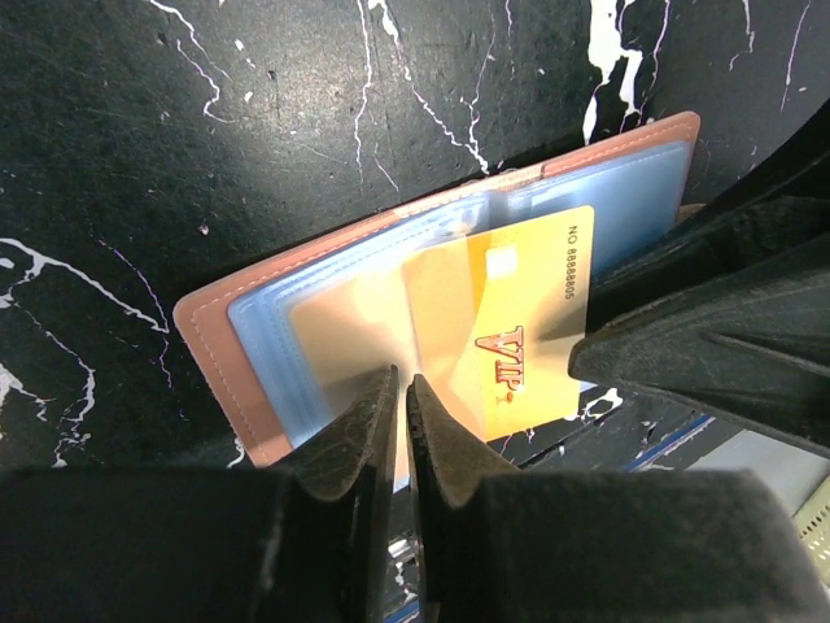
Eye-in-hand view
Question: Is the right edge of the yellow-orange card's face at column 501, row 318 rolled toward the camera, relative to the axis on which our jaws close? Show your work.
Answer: Normal (right, down, forward): (0.30, 0.54, -0.79)
Line between the fingertips: (1.00, 0.00, 0.01)
Result: No

